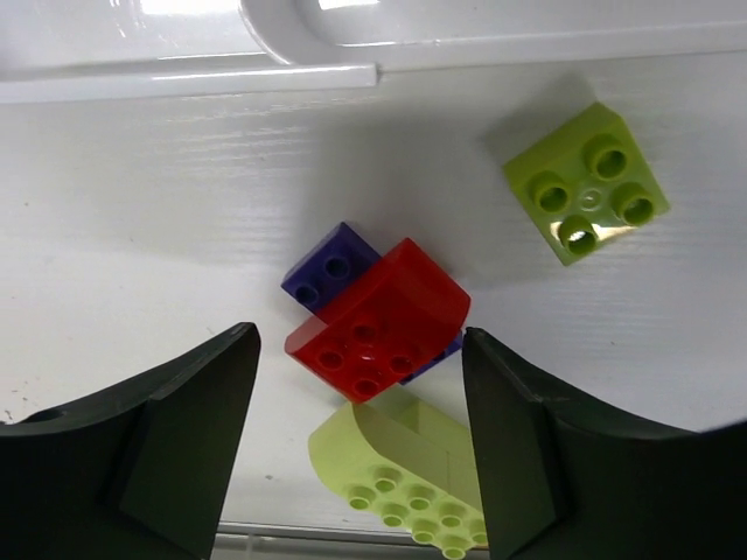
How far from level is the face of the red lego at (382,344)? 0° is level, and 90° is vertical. 6°
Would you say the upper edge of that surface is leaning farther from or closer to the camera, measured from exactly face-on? Closer
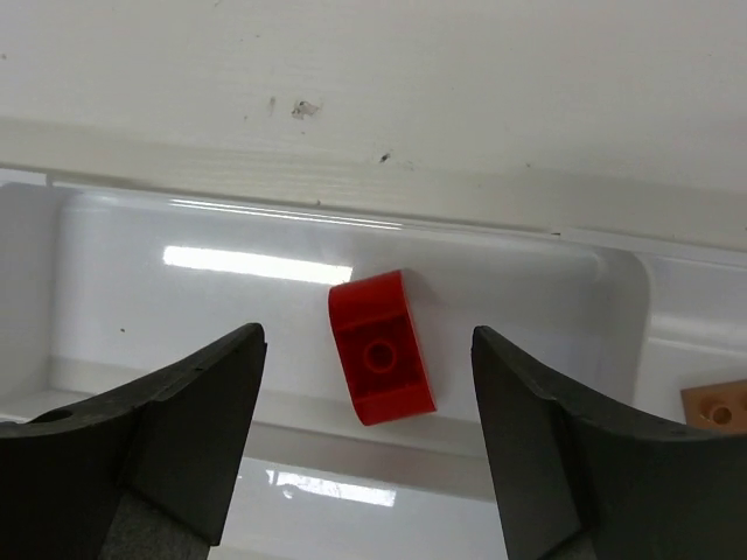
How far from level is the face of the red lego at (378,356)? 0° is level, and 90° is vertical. 1°
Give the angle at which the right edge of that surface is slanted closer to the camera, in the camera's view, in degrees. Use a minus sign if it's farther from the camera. 8
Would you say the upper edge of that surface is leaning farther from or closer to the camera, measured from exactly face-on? Closer
